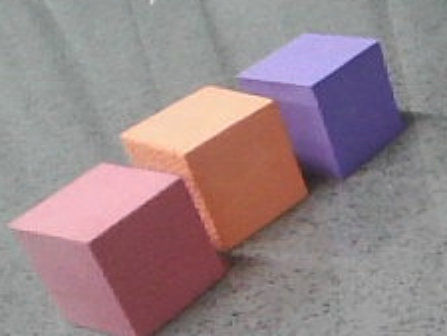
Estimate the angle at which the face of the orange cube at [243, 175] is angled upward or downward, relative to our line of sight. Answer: down by 13°
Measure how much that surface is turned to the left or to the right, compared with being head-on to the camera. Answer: right by 36°
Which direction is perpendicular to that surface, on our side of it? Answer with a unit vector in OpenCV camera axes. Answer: (0.56, 0.18, -0.81)
